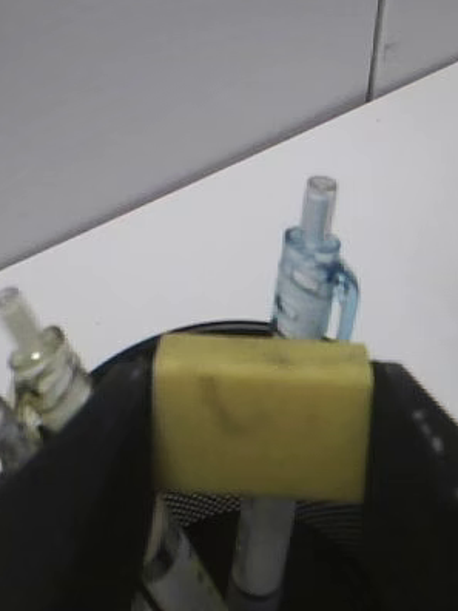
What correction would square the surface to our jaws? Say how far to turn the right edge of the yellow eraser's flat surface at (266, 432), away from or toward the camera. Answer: turn it away from the camera by 4 deg
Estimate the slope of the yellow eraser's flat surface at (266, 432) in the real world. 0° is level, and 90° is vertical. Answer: 58 deg
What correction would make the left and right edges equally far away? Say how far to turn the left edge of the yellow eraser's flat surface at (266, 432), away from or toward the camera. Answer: turn it toward the camera by 3 deg
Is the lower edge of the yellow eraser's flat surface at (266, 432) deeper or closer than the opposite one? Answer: deeper
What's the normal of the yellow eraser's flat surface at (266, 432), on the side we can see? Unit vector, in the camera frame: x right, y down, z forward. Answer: (-0.09, 0.38, -0.92)
